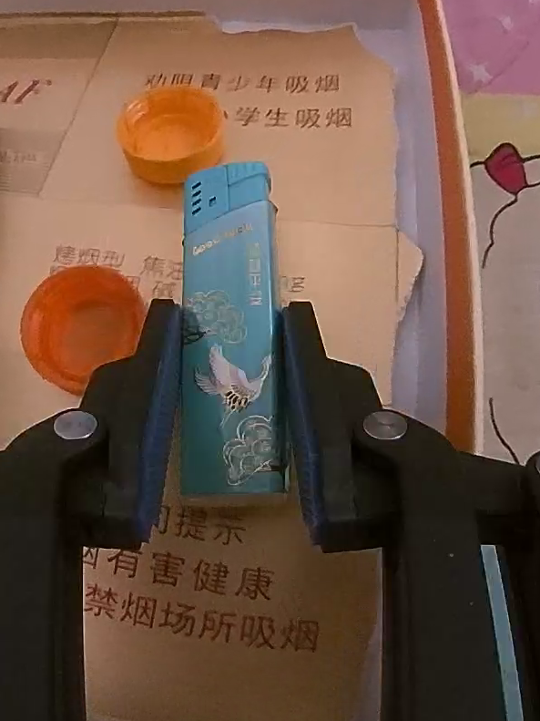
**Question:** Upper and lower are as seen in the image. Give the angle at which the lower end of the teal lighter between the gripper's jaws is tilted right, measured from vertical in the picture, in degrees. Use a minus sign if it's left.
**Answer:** 0

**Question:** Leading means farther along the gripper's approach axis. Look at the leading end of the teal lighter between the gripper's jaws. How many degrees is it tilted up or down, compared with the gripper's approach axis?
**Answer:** Up by 39 deg.

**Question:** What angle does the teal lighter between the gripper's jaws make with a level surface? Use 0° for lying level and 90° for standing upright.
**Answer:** 0 deg.

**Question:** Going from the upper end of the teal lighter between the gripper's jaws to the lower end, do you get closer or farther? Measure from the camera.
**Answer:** Closer.

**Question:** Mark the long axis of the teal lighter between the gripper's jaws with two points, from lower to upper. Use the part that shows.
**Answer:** column 231, row 499 and column 229, row 162

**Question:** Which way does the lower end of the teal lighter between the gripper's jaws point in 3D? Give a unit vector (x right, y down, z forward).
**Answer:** x=0.04, y=0.95, z=-0.29

